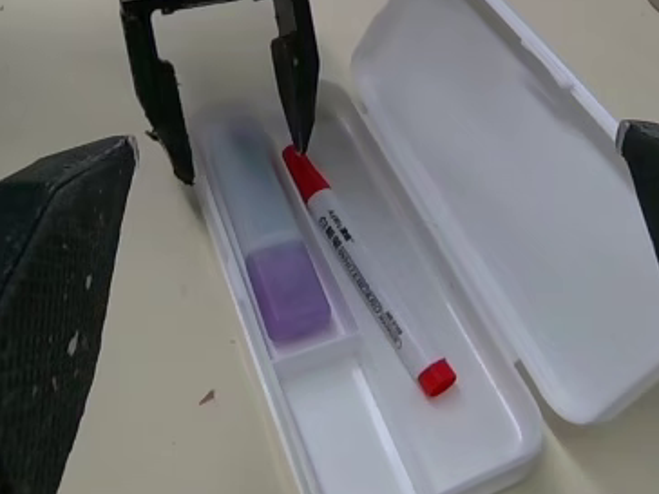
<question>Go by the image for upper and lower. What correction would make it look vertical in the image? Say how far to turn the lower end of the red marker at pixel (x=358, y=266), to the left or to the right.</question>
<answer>Turn it 31 degrees left</answer>
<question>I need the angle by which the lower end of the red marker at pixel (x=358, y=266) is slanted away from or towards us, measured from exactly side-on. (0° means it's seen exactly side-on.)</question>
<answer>23 degrees towards</answer>
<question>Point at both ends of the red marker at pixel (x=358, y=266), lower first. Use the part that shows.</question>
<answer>(x=437, y=396) and (x=287, y=147)</answer>
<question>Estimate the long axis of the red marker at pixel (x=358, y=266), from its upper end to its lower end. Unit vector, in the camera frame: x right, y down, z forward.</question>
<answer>(0.47, 0.78, -0.42)</answer>
